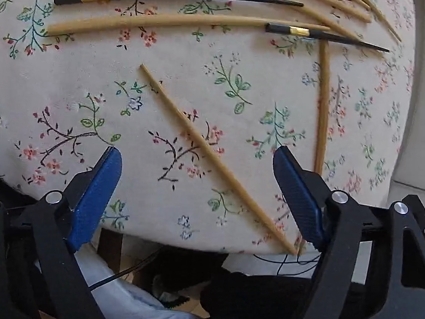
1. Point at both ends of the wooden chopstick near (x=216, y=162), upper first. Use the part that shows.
(x=141, y=64) and (x=295, y=254)
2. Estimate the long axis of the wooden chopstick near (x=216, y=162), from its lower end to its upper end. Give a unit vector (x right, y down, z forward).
x=-0.57, y=-0.71, z=-0.41
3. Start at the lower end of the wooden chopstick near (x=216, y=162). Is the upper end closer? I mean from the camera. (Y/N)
Y
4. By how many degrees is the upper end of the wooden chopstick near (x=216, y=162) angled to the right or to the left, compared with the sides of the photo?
39 deg left
